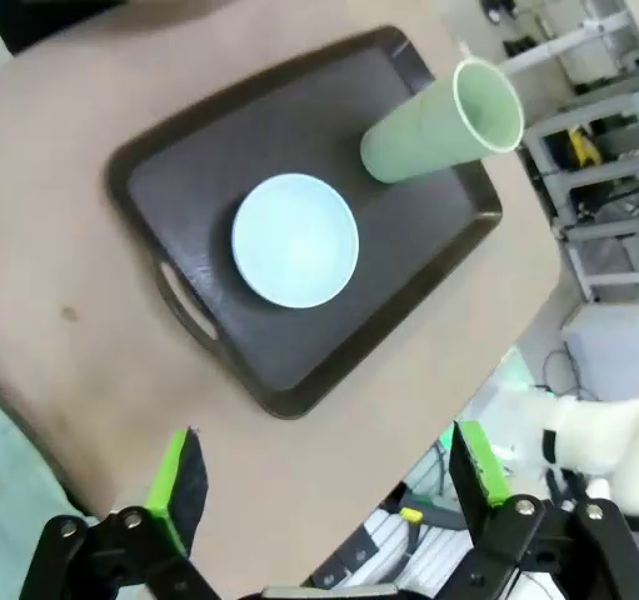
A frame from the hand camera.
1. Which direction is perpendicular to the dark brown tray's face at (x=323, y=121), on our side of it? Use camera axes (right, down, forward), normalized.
[0.45, -0.03, -0.89]
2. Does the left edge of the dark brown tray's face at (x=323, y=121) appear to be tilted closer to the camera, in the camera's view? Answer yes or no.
yes
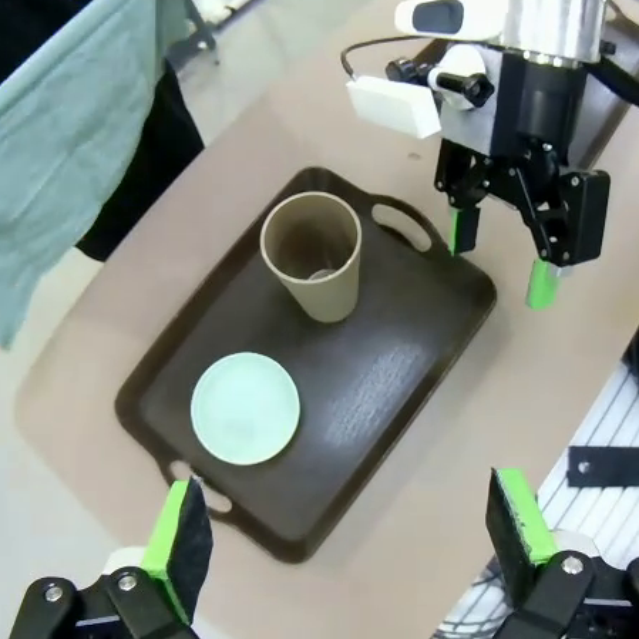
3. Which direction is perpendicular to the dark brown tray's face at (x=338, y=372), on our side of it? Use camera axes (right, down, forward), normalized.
[-0.13, -0.27, -0.95]
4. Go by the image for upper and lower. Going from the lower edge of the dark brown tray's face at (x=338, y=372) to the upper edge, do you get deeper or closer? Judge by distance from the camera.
deeper
